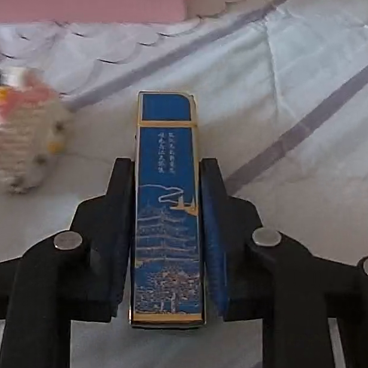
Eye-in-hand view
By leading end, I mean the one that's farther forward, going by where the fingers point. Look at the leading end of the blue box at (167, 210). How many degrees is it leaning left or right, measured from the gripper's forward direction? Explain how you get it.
Ends: upper (166, 91); lower (167, 328)
Axis, lower to upper (right, down, forward): (-0.03, -0.88, 0.48)
Fingers: (-0.05, -0.52, 0.85)
Result: 0°
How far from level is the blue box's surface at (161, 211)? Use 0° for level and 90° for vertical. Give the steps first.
Normal (right, down, forward): (0.08, -0.48, -0.87)
Up: (-0.01, -0.47, -0.88)
Result: 5°
